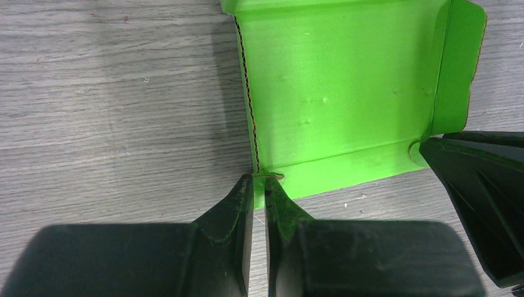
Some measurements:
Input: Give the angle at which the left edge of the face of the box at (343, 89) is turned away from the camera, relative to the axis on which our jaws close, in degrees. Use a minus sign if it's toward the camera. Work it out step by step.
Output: Normal (right, down, forward): [0.23, 0.34, -0.91]
Line between the fingertips: [1.00, 0.00, 0.00]
Result: -13
